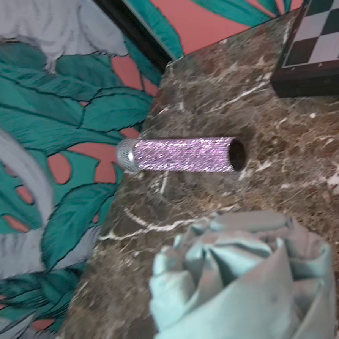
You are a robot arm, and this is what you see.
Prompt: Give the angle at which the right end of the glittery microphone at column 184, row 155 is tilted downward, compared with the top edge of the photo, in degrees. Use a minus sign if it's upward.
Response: -2

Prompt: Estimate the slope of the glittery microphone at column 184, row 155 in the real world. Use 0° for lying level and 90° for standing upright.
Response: 2 degrees

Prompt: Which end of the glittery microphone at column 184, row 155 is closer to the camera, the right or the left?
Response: Right

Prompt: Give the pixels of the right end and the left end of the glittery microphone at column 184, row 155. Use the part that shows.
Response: column 245, row 153 and column 116, row 157

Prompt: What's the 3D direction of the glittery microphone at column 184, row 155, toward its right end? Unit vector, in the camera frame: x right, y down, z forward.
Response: x=0.62, y=-0.02, z=-0.79

